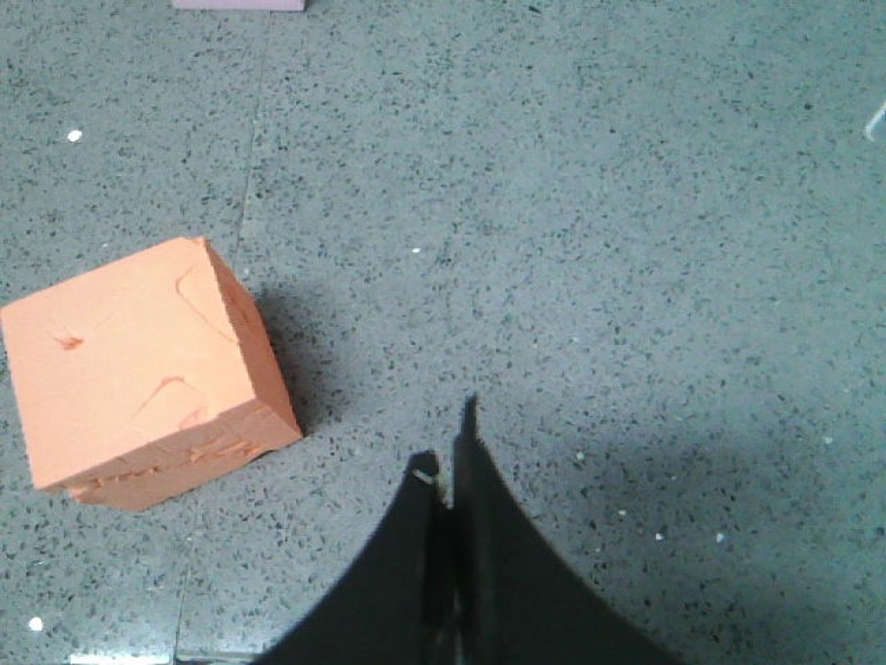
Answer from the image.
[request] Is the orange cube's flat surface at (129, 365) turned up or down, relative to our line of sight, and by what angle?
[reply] up by 20°
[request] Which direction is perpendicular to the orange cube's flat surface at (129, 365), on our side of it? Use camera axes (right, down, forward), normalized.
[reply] (-0.03, -0.35, -0.94)
